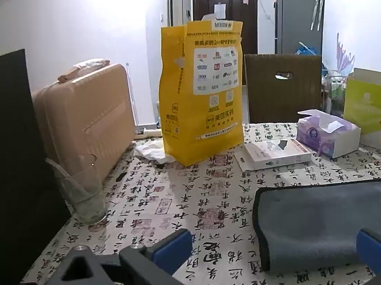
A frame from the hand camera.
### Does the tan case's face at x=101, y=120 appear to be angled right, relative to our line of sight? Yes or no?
Yes

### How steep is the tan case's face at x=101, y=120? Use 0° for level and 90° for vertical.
89°

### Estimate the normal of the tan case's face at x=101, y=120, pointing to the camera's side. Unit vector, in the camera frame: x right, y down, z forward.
(0.98, -0.09, -0.19)

